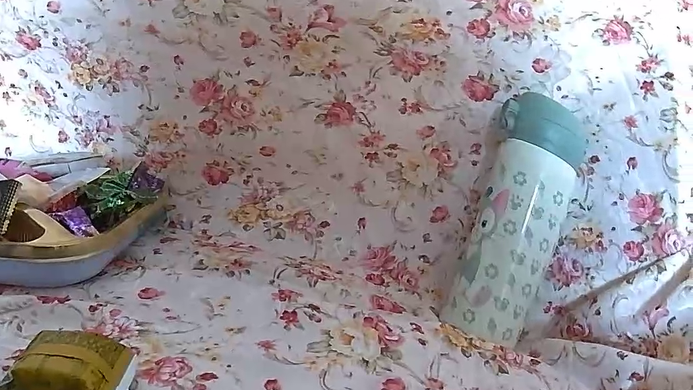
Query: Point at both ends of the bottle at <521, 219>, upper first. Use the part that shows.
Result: <552, 99> and <477, 338>
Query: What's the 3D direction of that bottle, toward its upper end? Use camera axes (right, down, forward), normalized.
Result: x=0.30, y=-0.95, z=0.01
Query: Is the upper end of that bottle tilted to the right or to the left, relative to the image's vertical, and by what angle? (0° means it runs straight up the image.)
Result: 17 degrees to the right.
